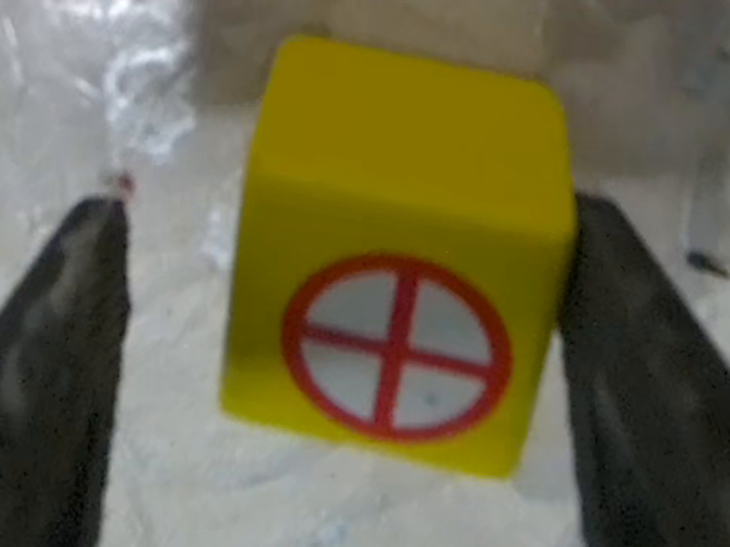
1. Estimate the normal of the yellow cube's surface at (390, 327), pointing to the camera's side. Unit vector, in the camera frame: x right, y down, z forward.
[-0.08, 0.66, -0.75]
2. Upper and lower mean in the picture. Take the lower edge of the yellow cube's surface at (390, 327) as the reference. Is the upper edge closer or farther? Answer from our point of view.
closer
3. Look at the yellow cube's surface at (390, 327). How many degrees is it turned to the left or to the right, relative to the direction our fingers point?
6° left
